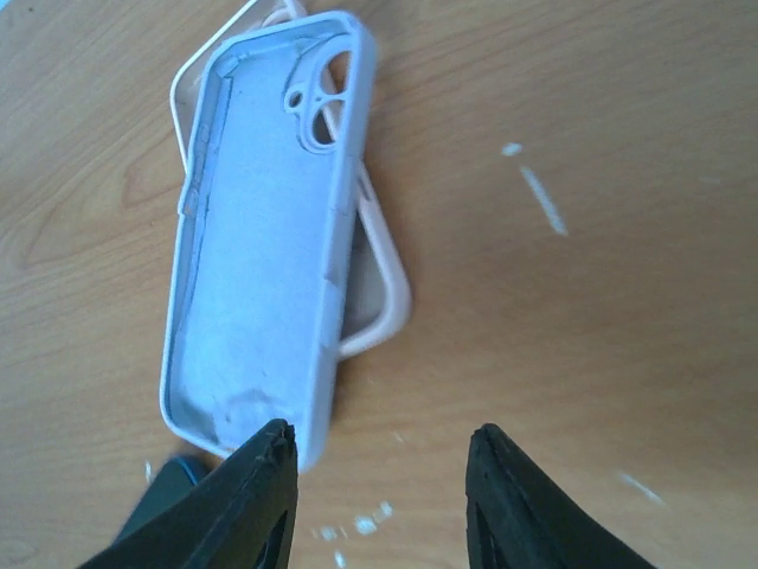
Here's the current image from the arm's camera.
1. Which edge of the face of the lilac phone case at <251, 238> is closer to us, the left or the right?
right
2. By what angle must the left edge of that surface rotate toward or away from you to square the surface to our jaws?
turn it toward me by 28 degrees
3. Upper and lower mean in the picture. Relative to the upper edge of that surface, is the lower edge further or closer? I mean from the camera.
closer
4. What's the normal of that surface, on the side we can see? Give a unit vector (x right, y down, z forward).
x=-0.49, y=-0.07, z=-0.87
